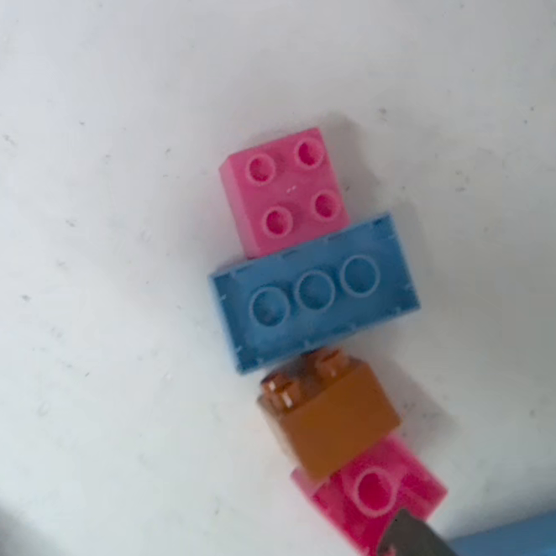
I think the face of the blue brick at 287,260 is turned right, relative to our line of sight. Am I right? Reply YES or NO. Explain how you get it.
Normal (right, down, forward): [0.22, -0.06, -0.97]
Result: YES
